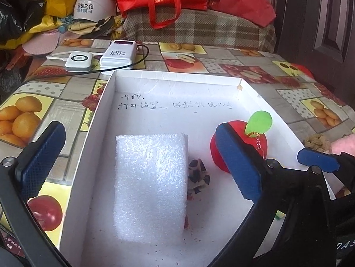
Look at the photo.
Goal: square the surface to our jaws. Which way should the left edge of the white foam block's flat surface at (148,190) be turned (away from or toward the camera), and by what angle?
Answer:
Turn it 7 degrees toward the camera
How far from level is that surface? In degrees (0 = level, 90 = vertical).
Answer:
29 degrees
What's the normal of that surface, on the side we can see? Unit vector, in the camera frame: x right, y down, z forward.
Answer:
[0.08, -0.33, -0.94]
